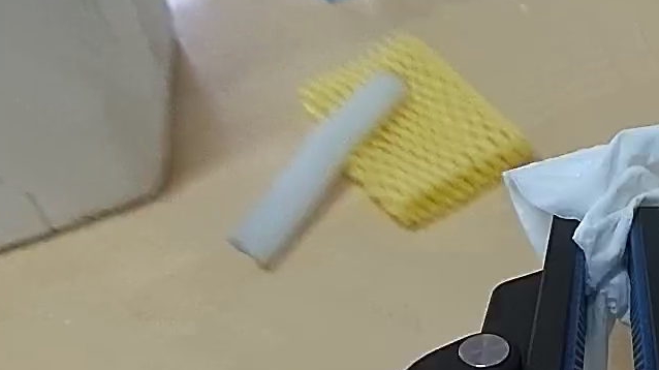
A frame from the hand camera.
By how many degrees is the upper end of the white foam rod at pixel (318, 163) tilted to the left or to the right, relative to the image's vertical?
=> 38° to the right
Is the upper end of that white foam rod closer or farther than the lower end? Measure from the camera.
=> farther
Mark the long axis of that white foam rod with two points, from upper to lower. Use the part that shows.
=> (393, 71) and (247, 257)
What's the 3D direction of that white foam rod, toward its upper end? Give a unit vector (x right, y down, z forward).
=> x=0.58, y=-0.74, z=0.33
